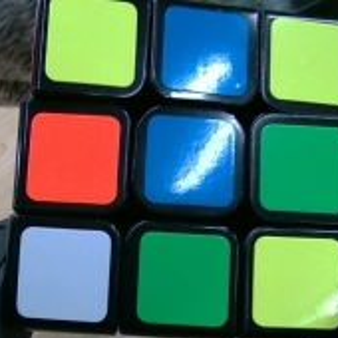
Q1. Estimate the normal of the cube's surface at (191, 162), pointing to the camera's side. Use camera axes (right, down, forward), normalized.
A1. x=0.16, y=-0.16, z=-0.97

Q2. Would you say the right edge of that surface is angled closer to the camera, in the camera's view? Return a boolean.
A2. False

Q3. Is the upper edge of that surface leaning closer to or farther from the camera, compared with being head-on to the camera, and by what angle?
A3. Farther from the camera by 10°.

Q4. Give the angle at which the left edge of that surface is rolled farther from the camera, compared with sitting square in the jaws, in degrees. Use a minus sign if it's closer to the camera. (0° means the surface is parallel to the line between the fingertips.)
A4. -3

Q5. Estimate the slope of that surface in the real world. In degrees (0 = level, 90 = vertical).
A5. 50°.

